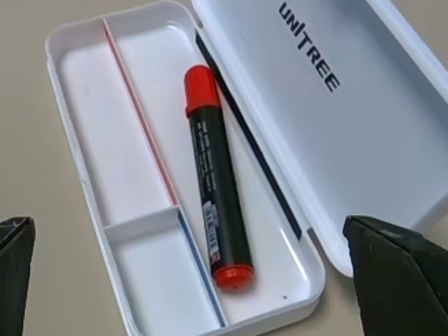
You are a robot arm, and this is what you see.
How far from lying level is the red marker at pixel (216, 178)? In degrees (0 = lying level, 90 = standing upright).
1 deg
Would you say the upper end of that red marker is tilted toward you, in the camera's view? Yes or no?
no
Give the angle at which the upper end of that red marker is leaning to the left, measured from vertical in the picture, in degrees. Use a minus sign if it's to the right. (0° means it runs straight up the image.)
10
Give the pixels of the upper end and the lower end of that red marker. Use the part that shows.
(196, 66) and (235, 290)
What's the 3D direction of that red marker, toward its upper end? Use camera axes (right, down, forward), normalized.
(-0.16, -0.82, 0.55)
